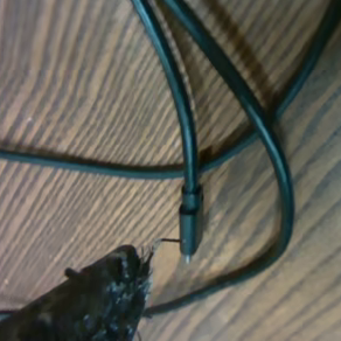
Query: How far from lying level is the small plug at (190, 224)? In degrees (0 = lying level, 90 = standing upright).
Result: 4 deg
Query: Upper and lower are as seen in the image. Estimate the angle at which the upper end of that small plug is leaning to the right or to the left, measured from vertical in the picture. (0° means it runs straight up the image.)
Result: 4 deg right
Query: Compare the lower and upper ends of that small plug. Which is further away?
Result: lower
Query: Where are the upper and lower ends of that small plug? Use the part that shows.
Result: (193, 187) and (187, 263)
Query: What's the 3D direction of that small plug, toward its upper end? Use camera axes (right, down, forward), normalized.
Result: (0.02, -0.82, -0.57)
